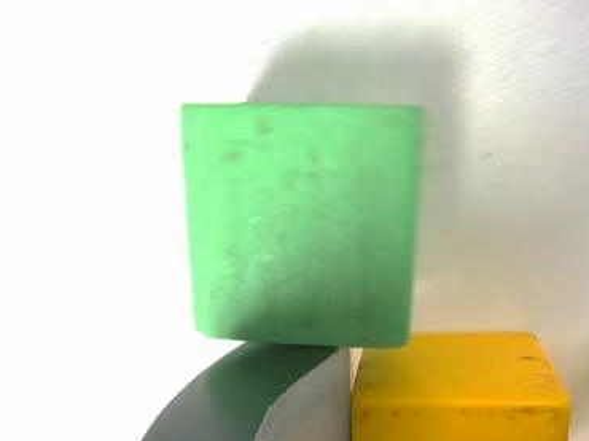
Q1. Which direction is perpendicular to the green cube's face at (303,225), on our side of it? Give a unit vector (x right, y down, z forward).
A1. (-0.23, 0.13, -0.97)

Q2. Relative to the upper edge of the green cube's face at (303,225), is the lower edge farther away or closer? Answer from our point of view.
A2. farther away

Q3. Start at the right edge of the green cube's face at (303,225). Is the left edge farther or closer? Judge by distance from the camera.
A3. farther

